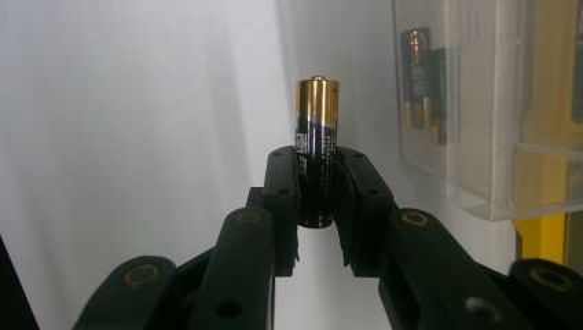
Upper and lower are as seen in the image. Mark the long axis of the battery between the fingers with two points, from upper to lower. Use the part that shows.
<318, 76> and <314, 227>
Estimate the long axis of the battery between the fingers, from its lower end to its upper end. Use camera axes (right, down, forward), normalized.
(0.00, -0.96, -0.28)
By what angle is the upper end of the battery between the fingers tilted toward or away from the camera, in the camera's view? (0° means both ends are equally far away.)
Toward by 15 deg
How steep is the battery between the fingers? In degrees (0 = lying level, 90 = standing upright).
3 deg
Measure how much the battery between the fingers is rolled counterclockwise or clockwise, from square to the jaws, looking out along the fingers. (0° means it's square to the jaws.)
0 deg
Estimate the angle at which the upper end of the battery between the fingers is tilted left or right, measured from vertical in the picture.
Right by 1 deg
